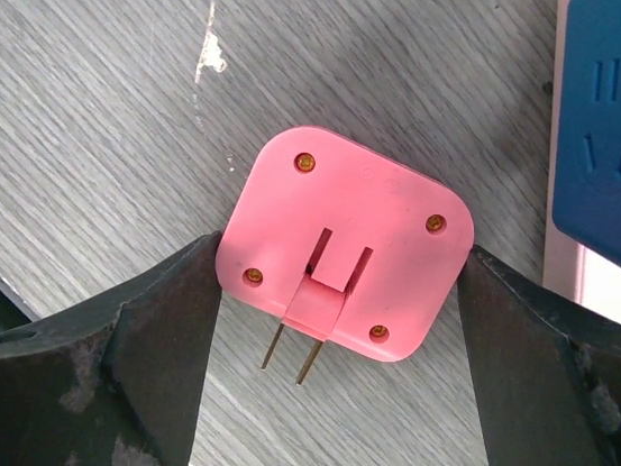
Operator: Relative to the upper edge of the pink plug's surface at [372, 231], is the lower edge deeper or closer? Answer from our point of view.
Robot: Deeper
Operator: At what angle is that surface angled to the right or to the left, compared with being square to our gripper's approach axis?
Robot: To the left by 1°
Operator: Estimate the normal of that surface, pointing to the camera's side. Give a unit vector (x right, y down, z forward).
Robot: [-0.09, 0.24, -0.97]
